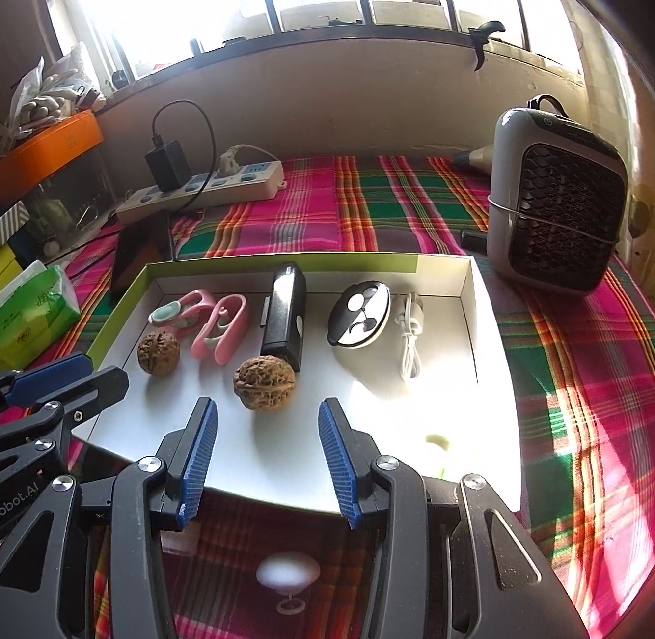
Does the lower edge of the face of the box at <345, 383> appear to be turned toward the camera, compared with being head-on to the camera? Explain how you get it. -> Normal (right, down, forward): (-0.08, -0.65, -0.76)
Result: Yes.
